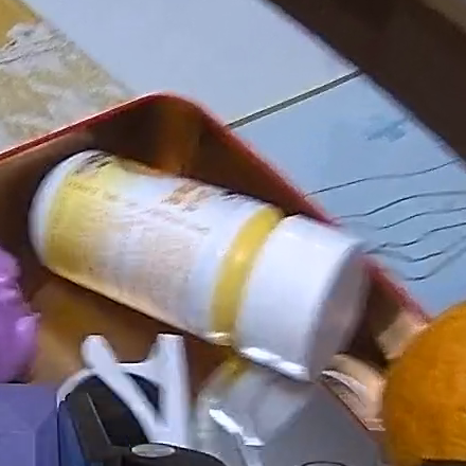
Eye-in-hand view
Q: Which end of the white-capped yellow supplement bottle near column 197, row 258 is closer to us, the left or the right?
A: right
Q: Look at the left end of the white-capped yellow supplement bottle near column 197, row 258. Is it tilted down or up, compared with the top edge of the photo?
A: up
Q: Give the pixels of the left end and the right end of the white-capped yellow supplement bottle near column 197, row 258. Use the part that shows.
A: column 36, row 192 and column 357, row 325
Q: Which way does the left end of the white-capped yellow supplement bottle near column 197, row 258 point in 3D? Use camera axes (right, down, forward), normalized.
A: x=-0.85, y=-0.32, z=0.42
